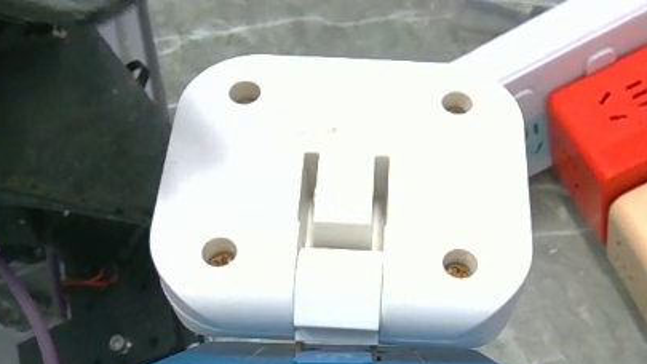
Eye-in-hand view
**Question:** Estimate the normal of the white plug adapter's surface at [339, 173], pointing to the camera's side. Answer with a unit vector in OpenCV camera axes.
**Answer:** x=-0.08, y=-0.59, z=-0.80

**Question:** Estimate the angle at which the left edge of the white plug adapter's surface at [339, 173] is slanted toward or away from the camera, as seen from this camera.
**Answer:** away by 4°

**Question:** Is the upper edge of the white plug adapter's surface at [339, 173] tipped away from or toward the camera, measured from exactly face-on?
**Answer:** away

